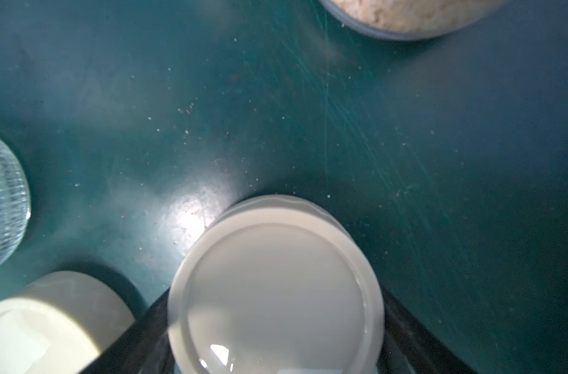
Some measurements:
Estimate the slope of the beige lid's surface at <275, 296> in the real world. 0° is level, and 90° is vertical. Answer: 9 degrees
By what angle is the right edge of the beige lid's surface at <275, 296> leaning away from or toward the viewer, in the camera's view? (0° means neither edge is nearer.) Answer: 0 degrees
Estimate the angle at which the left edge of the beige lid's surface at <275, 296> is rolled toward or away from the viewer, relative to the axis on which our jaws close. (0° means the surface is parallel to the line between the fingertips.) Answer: away by 2 degrees
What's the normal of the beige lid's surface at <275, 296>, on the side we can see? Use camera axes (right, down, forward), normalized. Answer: (0.04, 0.05, -1.00)
